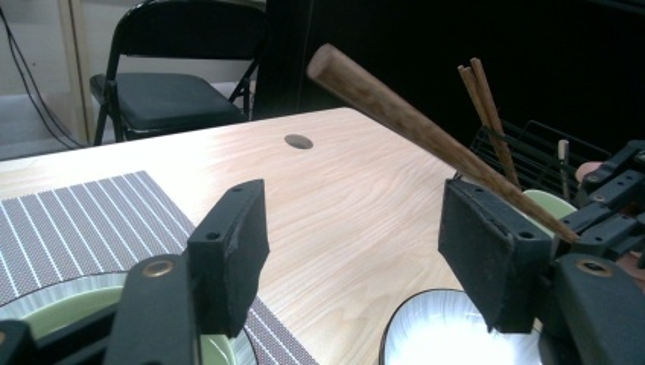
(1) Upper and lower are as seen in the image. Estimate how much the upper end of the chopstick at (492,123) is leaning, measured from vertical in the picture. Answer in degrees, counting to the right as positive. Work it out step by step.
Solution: Ends: upper (467,60); lower (516,187)
Result: -21
